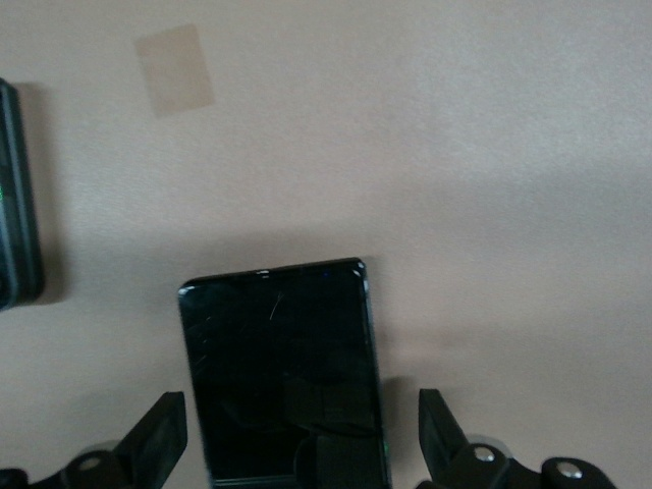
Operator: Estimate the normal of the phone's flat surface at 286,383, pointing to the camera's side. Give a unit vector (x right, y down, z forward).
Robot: x=-0.02, y=0.07, z=-1.00
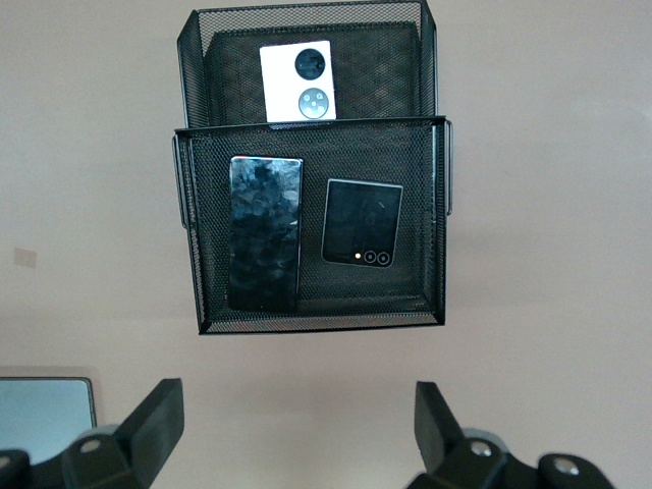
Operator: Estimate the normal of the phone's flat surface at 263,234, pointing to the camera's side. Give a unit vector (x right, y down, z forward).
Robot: x=-0.05, y=0.19, z=-0.98
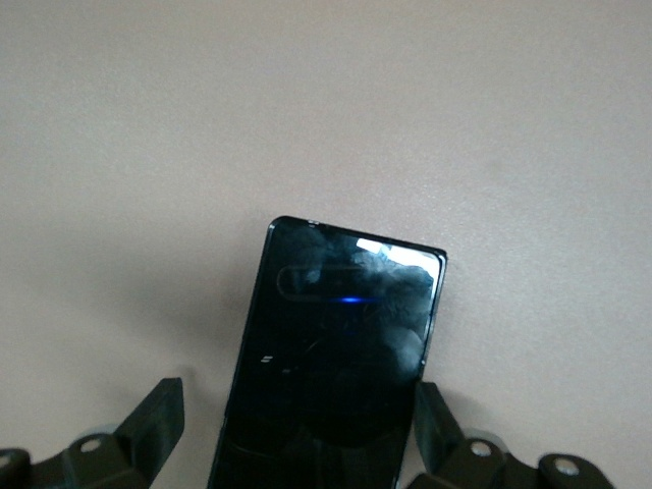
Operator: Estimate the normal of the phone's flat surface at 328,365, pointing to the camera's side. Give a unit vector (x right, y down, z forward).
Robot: x=-0.07, y=-0.03, z=-1.00
